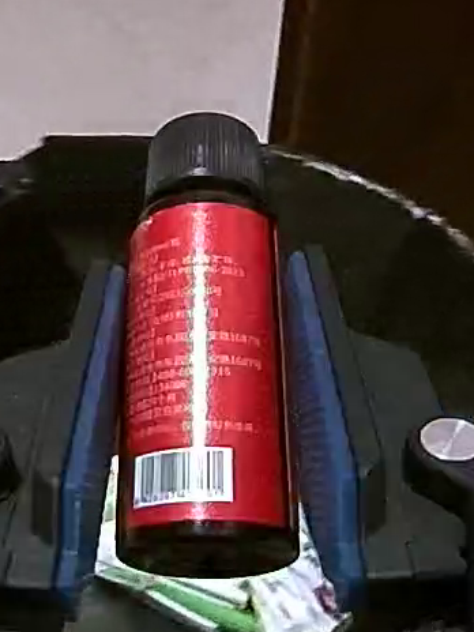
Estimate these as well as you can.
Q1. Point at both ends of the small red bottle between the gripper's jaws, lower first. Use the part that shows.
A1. (201, 578) and (204, 113)

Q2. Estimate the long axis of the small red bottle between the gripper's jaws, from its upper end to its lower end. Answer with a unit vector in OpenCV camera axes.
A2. (0.02, 0.85, -0.52)

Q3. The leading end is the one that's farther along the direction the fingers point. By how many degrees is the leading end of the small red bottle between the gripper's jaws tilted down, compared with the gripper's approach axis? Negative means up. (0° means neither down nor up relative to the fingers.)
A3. -27

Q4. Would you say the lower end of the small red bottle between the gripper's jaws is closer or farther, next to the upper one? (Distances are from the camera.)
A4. closer

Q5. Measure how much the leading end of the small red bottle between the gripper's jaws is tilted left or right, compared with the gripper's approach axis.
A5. 0°

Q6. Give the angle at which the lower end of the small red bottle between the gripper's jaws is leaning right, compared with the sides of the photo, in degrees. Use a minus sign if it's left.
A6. 0

